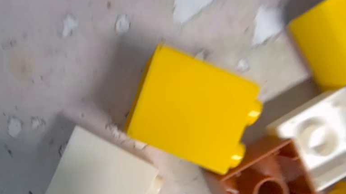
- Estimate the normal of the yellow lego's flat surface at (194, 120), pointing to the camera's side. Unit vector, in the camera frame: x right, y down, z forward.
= x=0.17, y=0.00, z=-0.98
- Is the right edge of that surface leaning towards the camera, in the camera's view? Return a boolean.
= false
